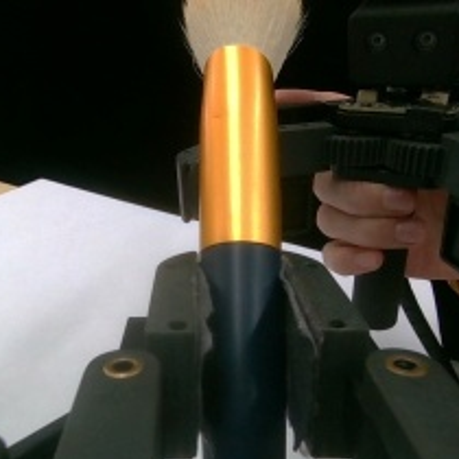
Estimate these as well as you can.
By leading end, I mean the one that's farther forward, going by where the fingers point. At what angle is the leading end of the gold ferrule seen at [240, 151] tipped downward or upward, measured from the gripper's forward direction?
up by 61°
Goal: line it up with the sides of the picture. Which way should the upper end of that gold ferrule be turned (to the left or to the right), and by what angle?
turn it right by 3°
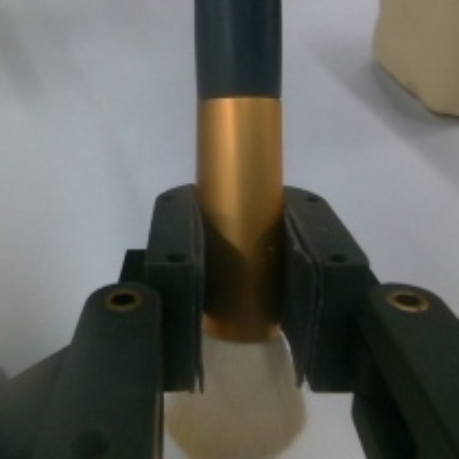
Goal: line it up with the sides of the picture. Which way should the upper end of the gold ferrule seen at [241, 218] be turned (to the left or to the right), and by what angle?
turn it right by 1°
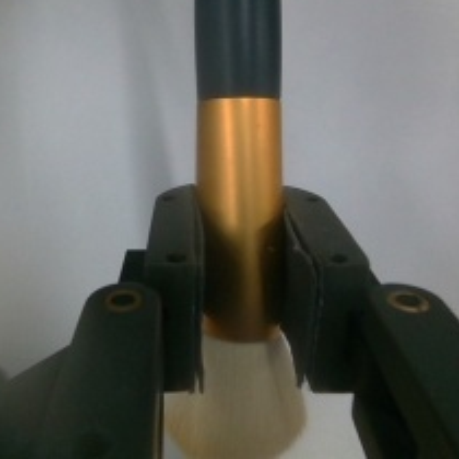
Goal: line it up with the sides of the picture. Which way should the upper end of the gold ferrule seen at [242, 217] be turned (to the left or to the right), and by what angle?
turn it right by 1°
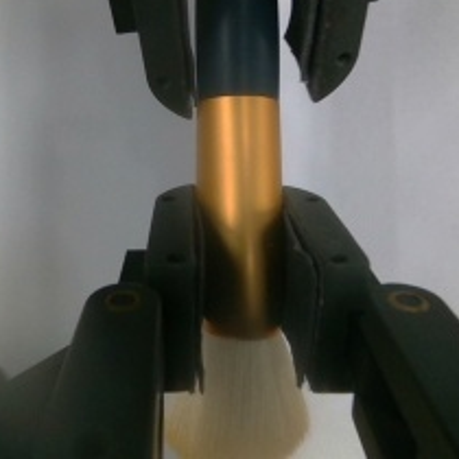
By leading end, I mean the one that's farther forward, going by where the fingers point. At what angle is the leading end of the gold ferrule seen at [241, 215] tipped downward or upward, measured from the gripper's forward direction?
up by 69°
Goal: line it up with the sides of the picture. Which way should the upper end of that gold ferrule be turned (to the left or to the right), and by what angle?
turn it right by 2°
